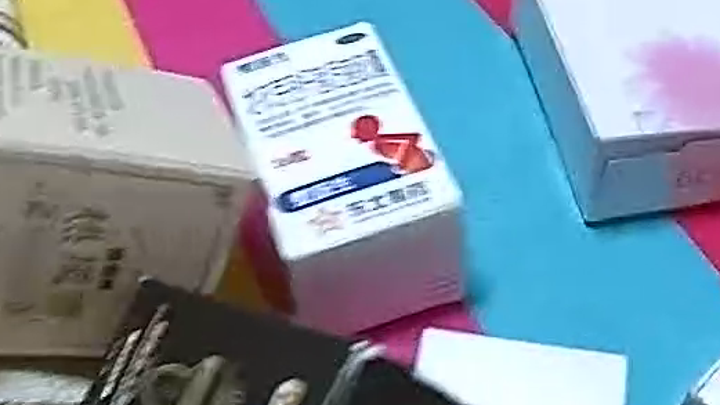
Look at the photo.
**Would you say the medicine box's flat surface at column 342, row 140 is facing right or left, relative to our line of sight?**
left

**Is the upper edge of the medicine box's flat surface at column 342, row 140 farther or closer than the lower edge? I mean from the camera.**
farther

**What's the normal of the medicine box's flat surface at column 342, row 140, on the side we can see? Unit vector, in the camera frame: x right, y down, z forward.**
(-0.10, -0.62, -0.78)

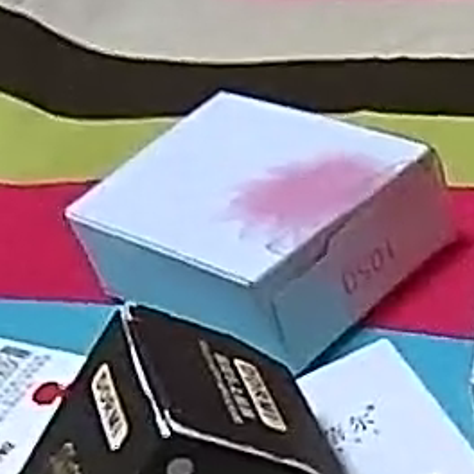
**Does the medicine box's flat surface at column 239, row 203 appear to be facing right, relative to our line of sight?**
nope

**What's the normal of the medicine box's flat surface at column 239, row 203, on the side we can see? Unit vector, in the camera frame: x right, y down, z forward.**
(-0.33, -0.77, -0.54)

